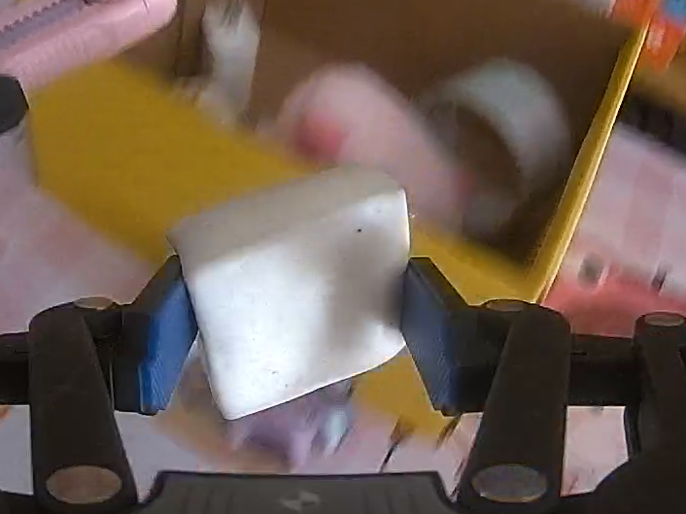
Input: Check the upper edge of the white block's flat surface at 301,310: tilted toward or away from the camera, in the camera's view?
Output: toward
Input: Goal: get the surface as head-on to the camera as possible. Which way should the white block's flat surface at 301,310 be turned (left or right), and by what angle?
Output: turn it 20° left
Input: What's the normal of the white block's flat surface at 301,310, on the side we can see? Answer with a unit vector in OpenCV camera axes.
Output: x=0.35, y=0.42, z=-0.84
